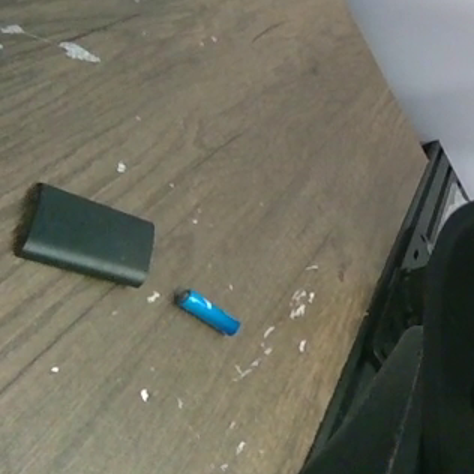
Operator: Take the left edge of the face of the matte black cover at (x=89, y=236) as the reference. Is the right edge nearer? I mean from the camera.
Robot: No.
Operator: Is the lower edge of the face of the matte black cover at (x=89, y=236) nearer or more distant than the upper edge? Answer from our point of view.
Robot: Nearer.
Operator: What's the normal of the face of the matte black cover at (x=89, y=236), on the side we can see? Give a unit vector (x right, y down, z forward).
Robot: (0.66, -0.33, -0.68)
